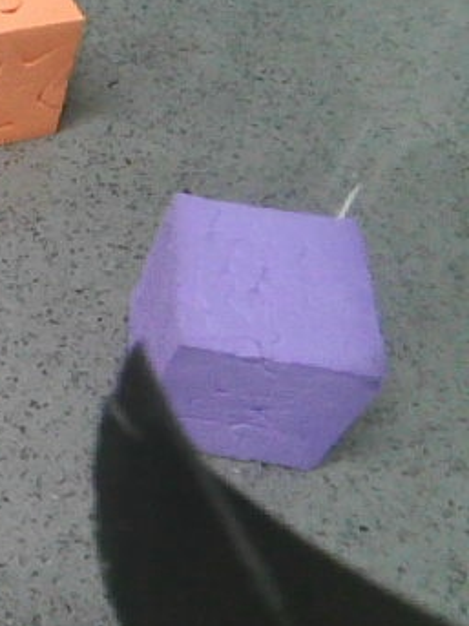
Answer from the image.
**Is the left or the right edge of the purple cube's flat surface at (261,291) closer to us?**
left

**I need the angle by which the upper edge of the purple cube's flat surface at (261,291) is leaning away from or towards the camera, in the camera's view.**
39 degrees away

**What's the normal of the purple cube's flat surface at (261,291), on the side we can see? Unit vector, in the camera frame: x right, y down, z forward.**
(0.31, -0.57, -0.76)

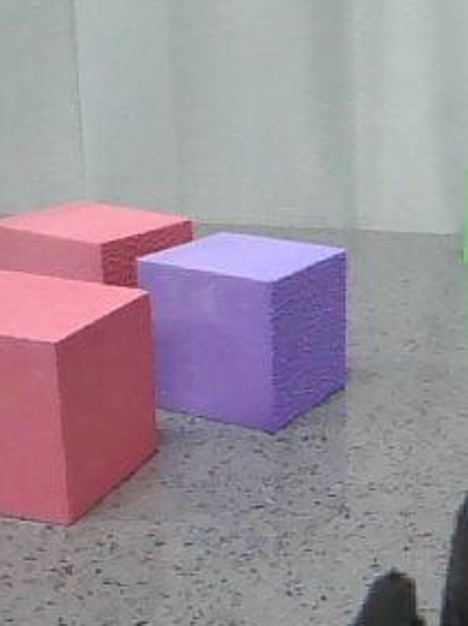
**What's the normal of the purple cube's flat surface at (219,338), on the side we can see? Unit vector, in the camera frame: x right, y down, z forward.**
(-0.53, 0.26, -0.80)

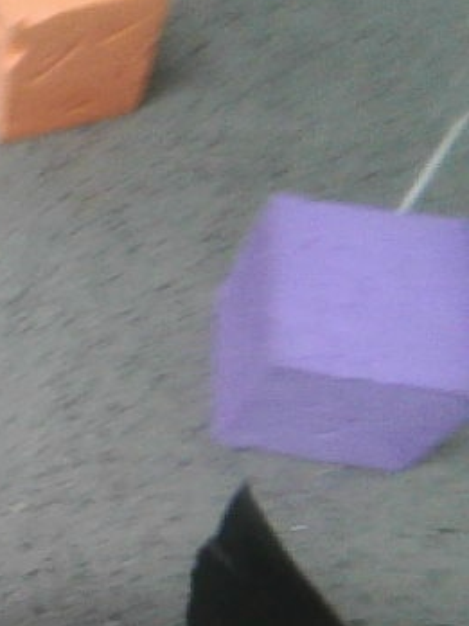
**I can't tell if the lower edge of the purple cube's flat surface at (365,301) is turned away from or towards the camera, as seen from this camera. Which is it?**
towards

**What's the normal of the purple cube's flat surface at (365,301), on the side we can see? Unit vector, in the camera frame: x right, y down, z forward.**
(0.29, -0.50, -0.82)

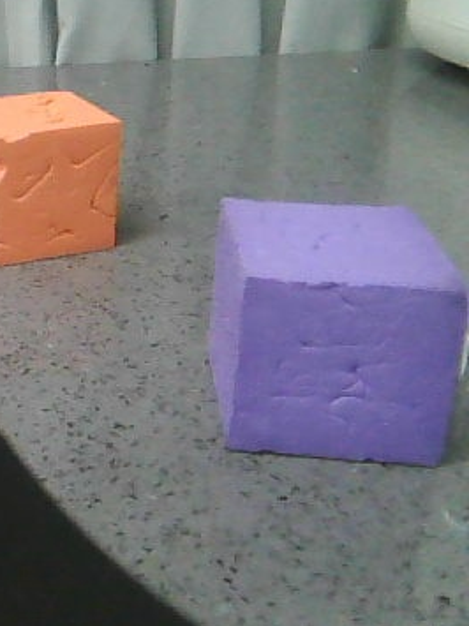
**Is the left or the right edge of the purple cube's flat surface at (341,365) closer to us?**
left

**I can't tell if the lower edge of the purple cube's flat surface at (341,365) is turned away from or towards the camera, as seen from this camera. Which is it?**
away

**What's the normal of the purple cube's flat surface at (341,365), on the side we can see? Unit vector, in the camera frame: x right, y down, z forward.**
(0.10, 0.47, -0.88)

